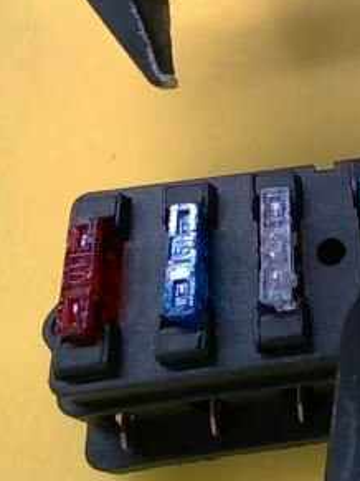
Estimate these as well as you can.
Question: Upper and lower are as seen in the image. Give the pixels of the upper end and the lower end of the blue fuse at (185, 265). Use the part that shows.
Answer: (186, 203) and (185, 328)

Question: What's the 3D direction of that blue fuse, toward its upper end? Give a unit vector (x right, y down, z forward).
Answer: [-0.01, -0.87, 0.50]

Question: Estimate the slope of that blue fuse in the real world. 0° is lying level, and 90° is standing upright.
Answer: 7°

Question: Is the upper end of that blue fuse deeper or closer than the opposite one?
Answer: Deeper

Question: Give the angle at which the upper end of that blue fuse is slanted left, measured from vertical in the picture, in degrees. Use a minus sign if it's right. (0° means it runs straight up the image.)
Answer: -1

